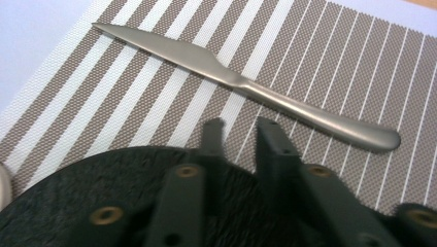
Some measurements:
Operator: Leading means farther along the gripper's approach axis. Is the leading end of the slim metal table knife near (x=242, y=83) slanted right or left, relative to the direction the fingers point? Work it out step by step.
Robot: Ends: left (x=95, y=16); right (x=394, y=152)
Axis, right to left (right, down, forward): [-0.89, -0.44, 0.15]
Fingers: [-0.01, -0.30, 0.96]
Result: Left
